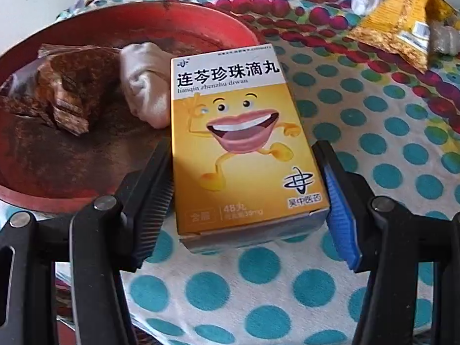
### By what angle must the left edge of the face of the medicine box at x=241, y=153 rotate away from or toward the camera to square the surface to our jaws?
turn it toward the camera by 5°

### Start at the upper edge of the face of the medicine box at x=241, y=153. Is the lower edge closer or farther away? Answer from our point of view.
closer

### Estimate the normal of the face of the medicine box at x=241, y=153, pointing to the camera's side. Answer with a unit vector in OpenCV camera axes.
x=-0.10, y=-0.42, z=-0.90

